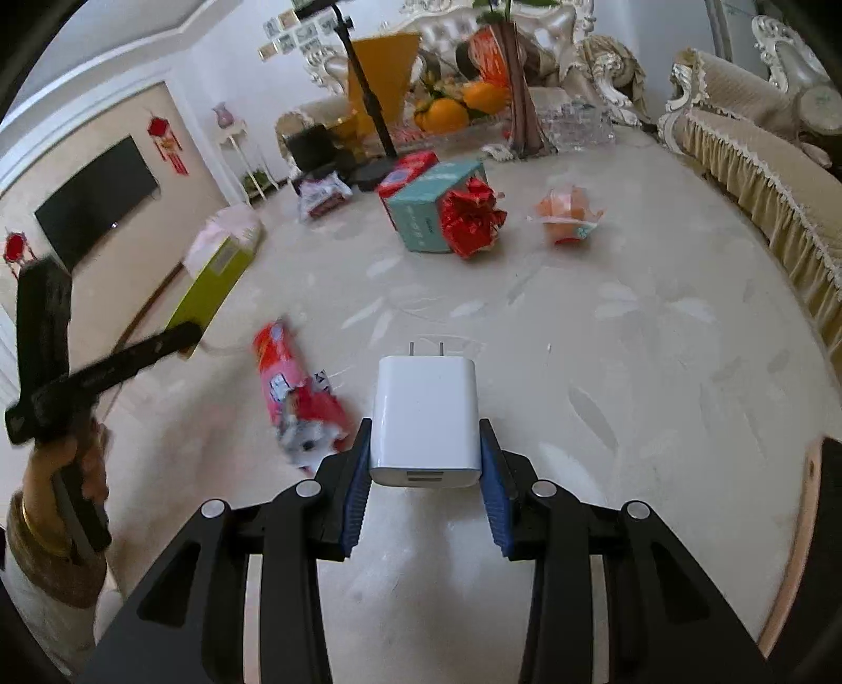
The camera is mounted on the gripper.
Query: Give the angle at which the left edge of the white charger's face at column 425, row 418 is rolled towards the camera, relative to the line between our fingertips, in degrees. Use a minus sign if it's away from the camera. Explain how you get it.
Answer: Normal (right, down, forward): [0.00, -0.62, -0.79]
Line between the fingertips: [1.00, 0.00, -0.01]
Result: 1
